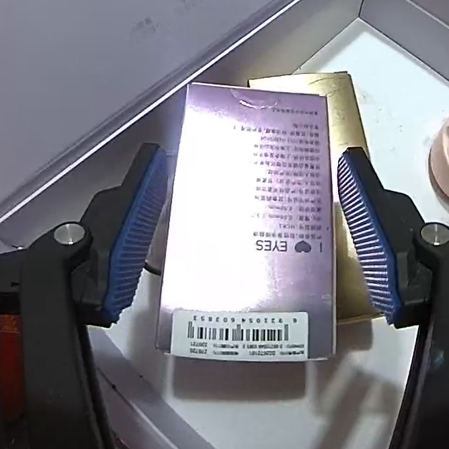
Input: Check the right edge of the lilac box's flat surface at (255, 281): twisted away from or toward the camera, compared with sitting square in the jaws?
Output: Away.
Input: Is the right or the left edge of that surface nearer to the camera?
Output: Left.
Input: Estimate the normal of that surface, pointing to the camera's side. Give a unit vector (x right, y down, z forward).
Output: (0.11, -0.17, -0.98)
